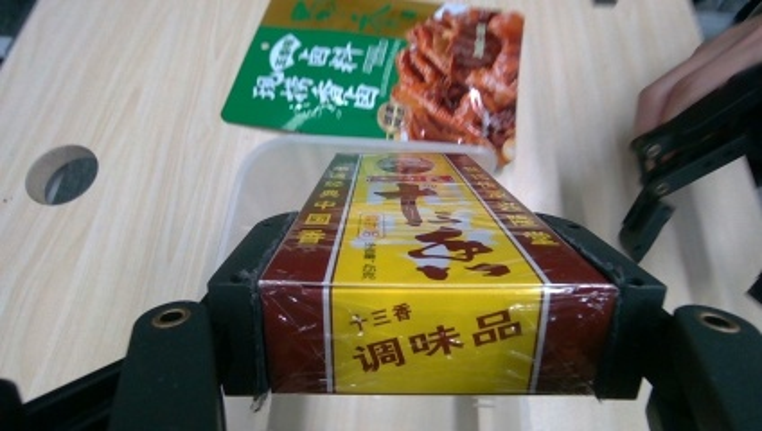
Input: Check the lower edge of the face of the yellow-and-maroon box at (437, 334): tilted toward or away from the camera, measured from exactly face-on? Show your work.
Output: Normal (right, down, forward): x=0.01, y=0.24, z=-0.97
Result: Away
